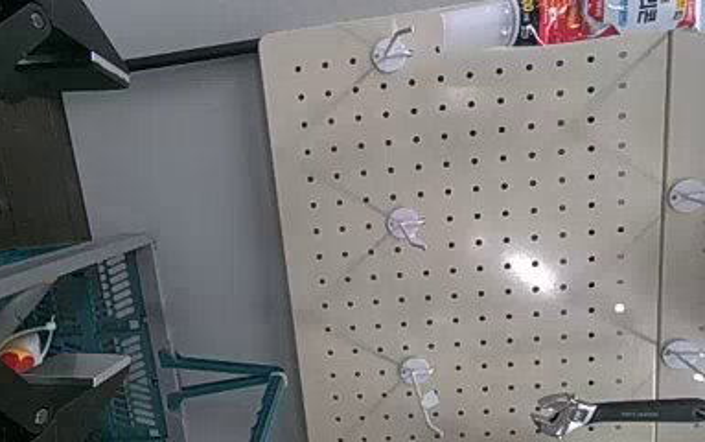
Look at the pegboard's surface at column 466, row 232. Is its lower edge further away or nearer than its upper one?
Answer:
Further away
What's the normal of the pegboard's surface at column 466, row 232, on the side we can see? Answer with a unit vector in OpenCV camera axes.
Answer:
x=-0.01, y=0.15, z=-0.99
